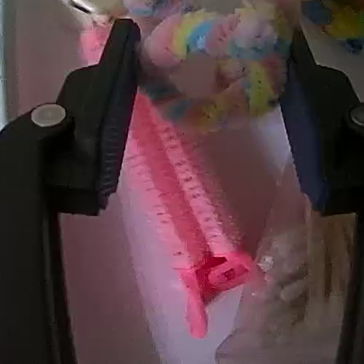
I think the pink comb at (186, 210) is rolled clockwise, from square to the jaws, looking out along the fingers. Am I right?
Nope
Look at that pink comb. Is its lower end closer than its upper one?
Nope
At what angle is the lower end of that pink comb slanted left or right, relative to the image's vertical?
Right by 24 deg
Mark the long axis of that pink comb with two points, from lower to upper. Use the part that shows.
(240, 323) and (138, 92)
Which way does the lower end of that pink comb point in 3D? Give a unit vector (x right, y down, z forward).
(0.36, 0.93, 0.08)
